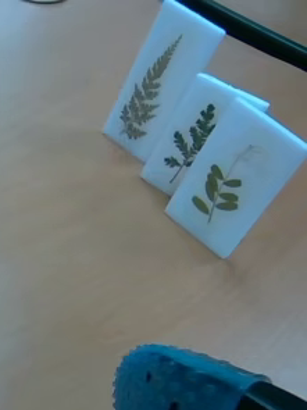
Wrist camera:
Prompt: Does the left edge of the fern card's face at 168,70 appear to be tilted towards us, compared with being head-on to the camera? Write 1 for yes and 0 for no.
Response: 0

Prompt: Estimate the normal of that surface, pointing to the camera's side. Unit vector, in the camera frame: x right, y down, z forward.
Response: (-0.58, 0.21, -0.79)

